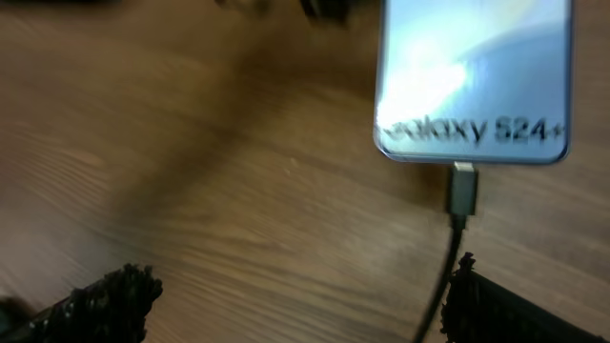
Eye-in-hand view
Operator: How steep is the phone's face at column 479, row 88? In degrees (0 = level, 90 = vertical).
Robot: 12°
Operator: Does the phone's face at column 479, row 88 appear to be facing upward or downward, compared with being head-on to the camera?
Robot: up
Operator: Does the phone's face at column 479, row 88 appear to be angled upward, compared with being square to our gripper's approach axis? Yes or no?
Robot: yes
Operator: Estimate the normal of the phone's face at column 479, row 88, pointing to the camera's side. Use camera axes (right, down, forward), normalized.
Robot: (-0.20, -0.09, -0.98)
